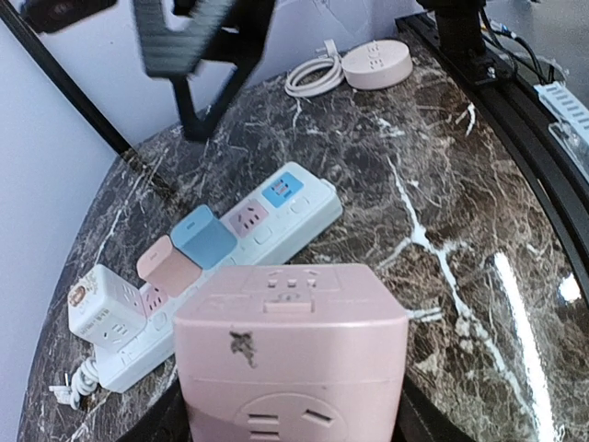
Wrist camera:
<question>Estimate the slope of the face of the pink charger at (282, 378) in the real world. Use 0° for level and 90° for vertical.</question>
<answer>45 degrees</answer>
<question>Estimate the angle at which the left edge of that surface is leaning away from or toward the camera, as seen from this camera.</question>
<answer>Away by 5 degrees</answer>
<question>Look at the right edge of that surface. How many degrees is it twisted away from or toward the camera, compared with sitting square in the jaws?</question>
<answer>Toward by 3 degrees</answer>
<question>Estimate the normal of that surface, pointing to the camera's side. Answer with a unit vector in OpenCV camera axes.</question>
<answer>[-0.04, 0.03, -1.00]</answer>
